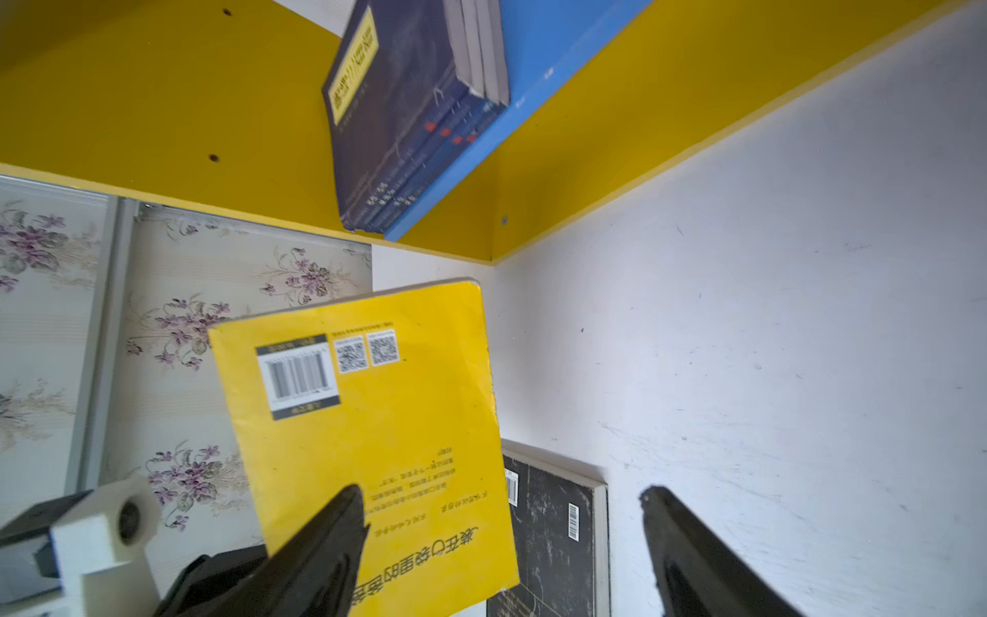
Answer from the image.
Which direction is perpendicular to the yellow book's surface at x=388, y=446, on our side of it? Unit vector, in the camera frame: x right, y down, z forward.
(0.27, 0.11, -0.96)
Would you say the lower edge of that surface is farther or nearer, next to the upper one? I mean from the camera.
Farther.
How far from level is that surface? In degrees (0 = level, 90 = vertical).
67 deg.
